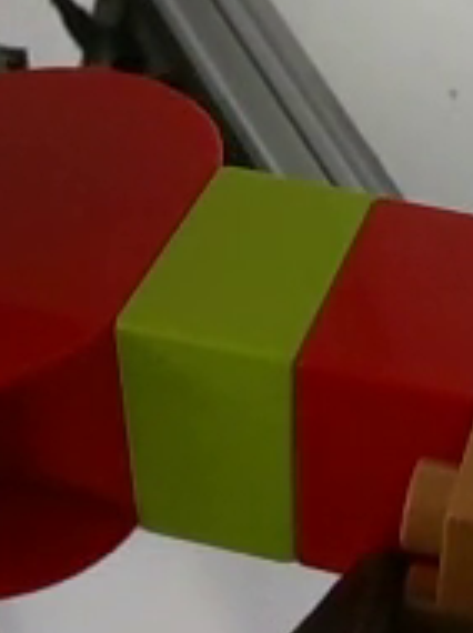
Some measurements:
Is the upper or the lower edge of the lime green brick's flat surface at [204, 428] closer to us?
the upper edge

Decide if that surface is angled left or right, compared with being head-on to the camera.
left

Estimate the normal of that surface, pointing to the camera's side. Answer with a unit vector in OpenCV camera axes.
[-0.32, 0.58, -0.75]

